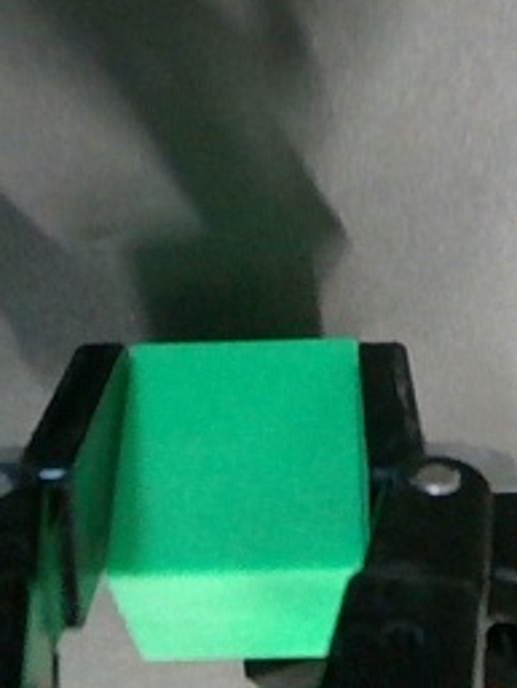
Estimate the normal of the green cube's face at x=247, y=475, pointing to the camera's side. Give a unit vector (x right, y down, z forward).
[-0.11, -0.60, -0.79]

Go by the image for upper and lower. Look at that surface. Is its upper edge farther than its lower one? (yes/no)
Yes

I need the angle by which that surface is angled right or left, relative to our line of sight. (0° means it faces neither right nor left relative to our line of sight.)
8° left

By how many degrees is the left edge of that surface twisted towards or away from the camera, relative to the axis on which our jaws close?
3° away from the camera

